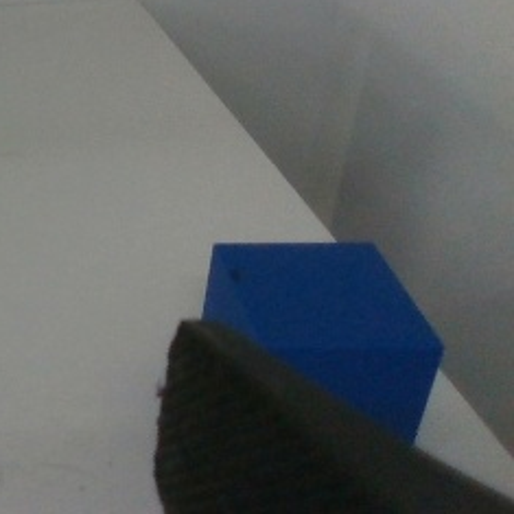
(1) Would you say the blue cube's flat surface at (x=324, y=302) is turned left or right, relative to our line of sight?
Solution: Right
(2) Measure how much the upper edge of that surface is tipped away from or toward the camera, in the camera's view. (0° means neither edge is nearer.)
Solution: 55° away from the camera
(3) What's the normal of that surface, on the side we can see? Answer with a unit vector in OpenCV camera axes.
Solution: (0.19, -0.82, -0.54)
